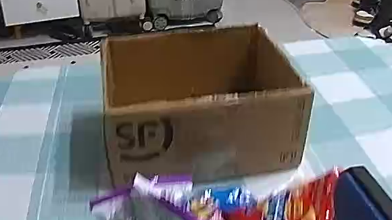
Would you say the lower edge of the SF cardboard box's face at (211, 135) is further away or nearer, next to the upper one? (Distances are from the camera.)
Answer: Further away.
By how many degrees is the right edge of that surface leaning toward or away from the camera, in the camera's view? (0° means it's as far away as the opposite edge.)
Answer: Away by 11°.
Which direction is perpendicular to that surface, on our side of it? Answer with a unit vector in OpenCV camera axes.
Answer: x=0.13, y=0.53, z=-0.84
